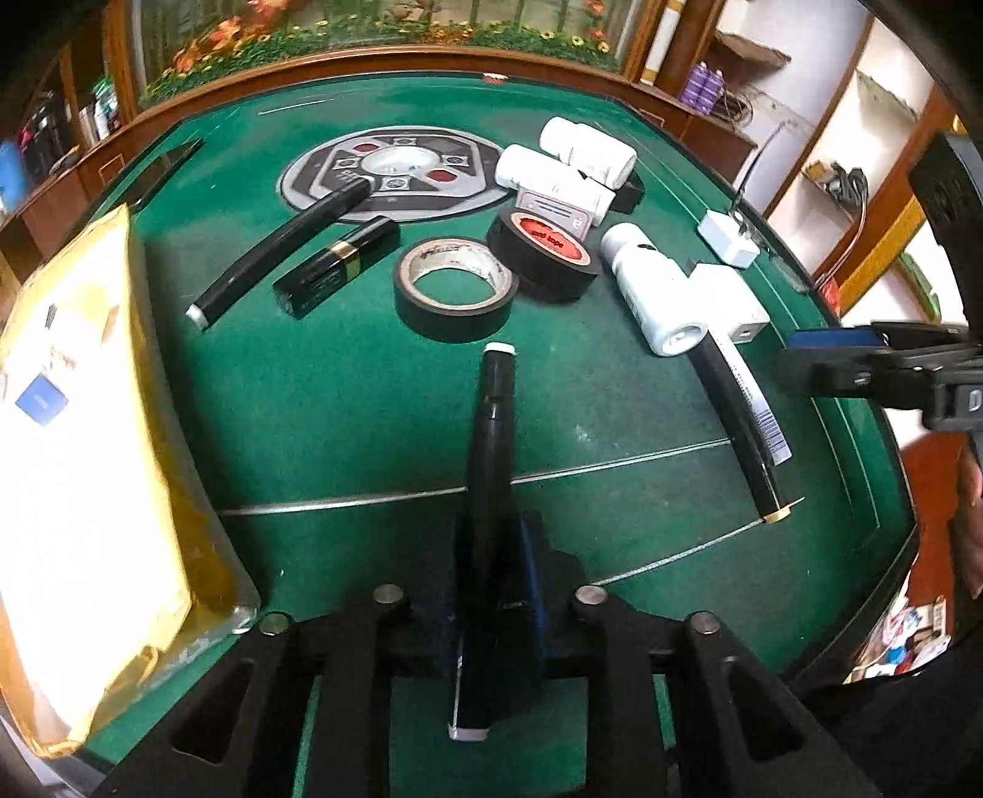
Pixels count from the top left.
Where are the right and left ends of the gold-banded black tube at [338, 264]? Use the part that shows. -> [399, 225] and [281, 308]
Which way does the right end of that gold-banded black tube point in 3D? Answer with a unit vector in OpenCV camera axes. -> [0.55, -0.68, 0.48]
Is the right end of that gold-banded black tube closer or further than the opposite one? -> further
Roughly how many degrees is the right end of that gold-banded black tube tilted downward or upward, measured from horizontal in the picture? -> 36° upward
